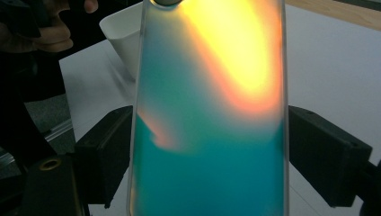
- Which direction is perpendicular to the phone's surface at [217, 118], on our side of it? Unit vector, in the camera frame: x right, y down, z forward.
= (0.01, -0.08, -1.00)
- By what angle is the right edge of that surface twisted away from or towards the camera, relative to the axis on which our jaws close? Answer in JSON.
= {"direction": "none", "degrees": 0}
